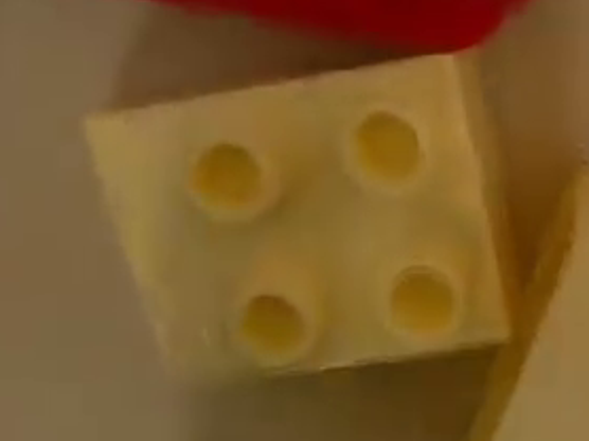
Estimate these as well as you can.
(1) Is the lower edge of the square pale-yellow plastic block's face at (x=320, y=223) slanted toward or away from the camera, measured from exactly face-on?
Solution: away
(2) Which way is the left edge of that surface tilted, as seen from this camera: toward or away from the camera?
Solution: away
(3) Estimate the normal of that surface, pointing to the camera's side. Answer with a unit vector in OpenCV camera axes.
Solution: [-0.33, 0.31, -0.89]
